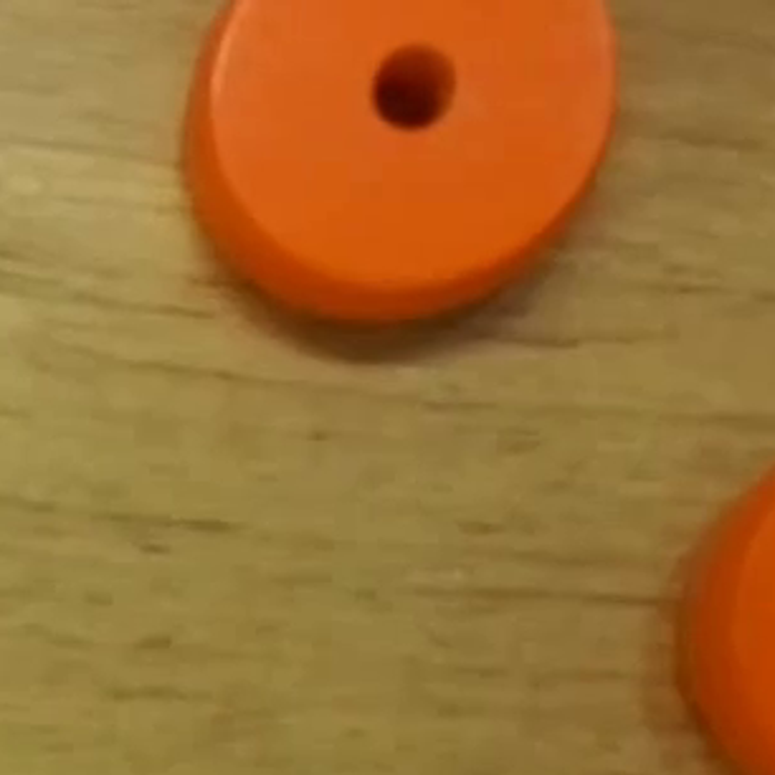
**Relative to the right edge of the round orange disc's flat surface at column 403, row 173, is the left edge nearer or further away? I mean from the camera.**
nearer

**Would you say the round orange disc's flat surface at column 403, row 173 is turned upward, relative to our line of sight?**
yes

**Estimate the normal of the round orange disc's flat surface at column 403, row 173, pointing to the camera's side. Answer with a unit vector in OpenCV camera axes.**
(0.22, -0.22, -0.95)

